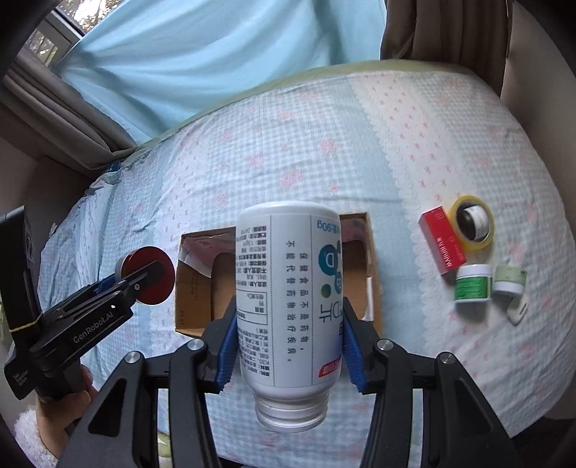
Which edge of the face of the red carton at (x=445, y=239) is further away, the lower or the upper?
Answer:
upper
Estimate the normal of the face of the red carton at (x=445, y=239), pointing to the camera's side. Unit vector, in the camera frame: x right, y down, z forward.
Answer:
x=-0.35, y=-0.30, z=-0.89
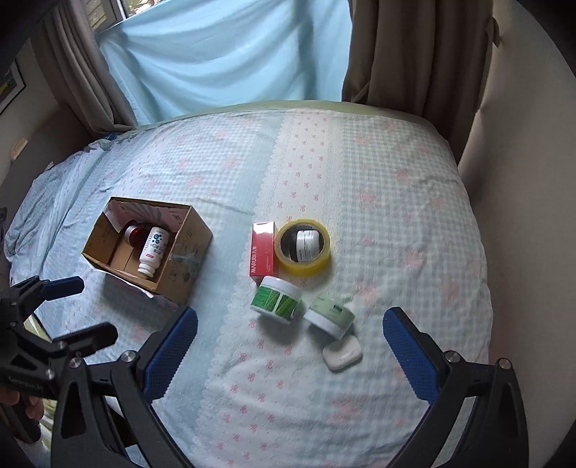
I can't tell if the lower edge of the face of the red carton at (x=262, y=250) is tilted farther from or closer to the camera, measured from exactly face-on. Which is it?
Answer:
closer
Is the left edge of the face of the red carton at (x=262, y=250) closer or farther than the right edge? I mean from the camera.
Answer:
farther
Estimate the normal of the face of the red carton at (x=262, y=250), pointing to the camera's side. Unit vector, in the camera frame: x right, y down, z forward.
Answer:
x=-0.15, y=-0.51, z=-0.85
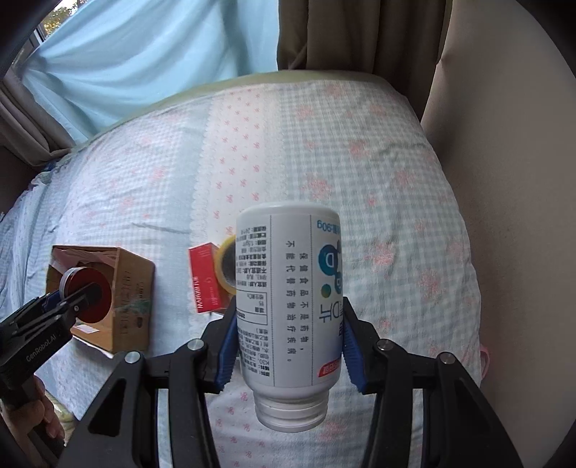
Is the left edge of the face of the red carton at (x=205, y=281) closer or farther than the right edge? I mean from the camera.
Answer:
farther
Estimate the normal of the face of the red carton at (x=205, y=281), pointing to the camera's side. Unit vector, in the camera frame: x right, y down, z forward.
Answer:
x=-0.12, y=-0.34, z=-0.93
